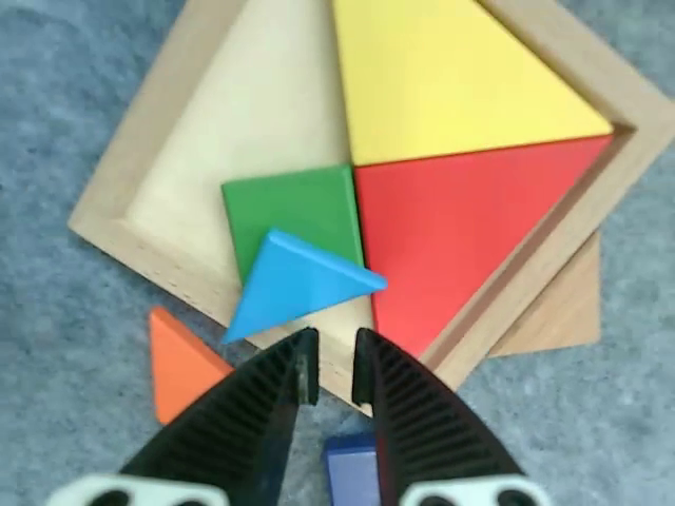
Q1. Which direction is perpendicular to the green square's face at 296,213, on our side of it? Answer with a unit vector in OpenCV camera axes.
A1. (-0.02, 0.27, -0.96)

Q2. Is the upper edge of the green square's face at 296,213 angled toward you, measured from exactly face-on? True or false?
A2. True.

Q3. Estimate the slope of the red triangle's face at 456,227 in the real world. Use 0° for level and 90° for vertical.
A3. 4°.

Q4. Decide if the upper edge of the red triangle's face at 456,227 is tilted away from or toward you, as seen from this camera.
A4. Toward me.

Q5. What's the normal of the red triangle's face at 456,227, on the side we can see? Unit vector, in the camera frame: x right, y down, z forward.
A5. (-0.02, 0.27, -0.96)

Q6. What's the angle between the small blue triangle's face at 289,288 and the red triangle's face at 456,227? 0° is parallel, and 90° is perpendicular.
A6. 7°.

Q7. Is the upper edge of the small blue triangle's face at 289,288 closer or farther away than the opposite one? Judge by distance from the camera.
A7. Closer.

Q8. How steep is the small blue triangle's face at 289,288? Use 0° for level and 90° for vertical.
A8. 7°.

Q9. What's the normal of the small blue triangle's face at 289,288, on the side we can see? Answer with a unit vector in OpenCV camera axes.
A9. (-0.06, 0.37, -0.93)

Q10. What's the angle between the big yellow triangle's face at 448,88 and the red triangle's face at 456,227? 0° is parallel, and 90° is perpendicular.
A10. 0°.

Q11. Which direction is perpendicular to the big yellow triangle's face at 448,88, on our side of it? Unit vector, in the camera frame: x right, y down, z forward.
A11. (-0.02, 0.27, -0.96)

